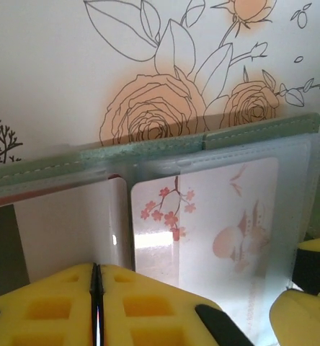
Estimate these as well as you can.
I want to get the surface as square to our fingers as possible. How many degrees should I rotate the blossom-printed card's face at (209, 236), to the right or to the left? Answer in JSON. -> {"turn": "left", "degrees": 15}
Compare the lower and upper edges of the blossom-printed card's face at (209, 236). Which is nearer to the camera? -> The upper edge
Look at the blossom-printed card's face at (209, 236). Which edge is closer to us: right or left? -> The left edge
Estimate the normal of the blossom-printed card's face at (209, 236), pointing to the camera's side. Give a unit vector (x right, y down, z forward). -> (0.46, 0.28, -0.84)
